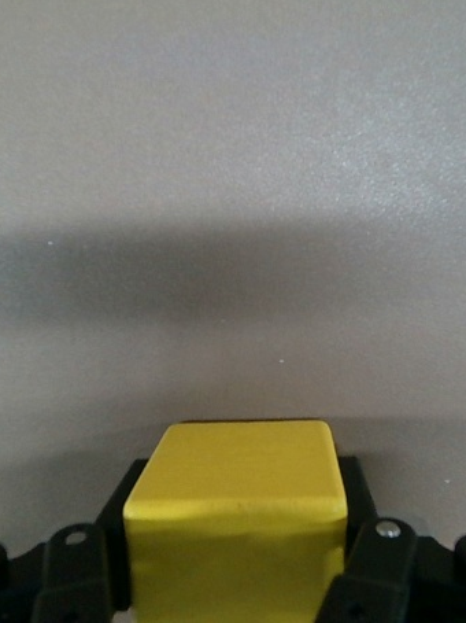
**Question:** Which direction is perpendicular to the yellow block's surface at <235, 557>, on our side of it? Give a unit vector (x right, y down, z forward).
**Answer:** x=-0.09, y=0.21, z=-0.97

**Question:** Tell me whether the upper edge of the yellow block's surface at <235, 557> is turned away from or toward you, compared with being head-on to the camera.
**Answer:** Toward me

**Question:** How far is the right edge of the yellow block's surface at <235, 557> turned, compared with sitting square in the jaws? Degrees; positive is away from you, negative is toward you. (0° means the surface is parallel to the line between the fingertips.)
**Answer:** -1

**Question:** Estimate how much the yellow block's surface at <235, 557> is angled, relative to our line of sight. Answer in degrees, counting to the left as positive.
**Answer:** 6

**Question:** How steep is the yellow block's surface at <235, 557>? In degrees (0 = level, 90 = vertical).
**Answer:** 3°

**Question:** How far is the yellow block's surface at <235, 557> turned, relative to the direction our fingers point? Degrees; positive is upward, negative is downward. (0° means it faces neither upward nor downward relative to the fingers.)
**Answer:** -4

